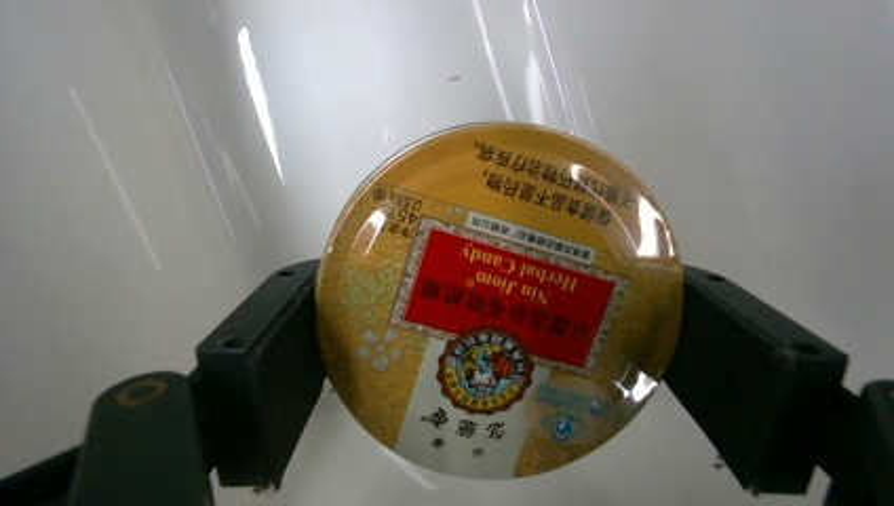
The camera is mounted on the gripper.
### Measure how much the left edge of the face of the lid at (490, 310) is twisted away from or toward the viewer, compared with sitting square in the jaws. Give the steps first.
Normal (right, down, forward): x=0.02, y=0.19, z=-0.98
Line between the fingertips: x=1.00, y=0.01, z=0.01
Result: 0 deg

